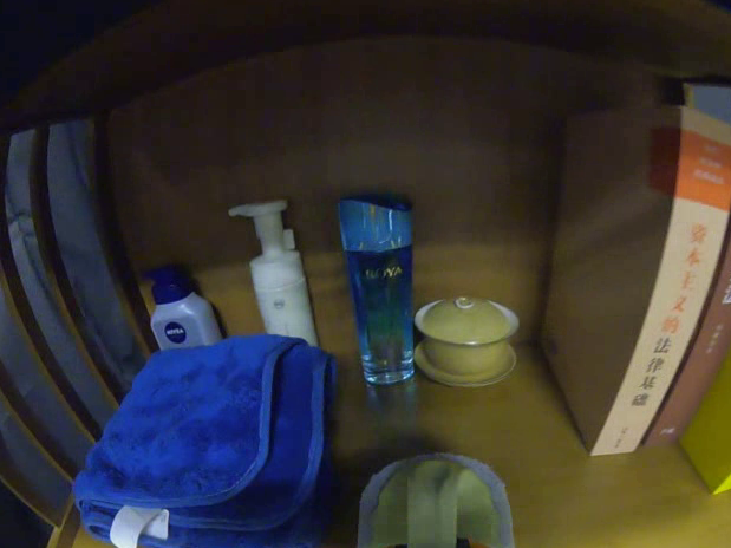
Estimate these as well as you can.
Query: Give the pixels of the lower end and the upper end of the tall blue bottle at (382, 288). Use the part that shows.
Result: (392, 383) and (374, 195)
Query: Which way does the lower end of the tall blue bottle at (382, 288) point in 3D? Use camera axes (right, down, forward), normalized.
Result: (0.10, 0.90, 0.42)
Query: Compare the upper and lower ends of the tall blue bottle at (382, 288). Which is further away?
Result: The lower end
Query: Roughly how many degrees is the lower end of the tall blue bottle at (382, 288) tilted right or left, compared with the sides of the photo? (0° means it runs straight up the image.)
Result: 6° right
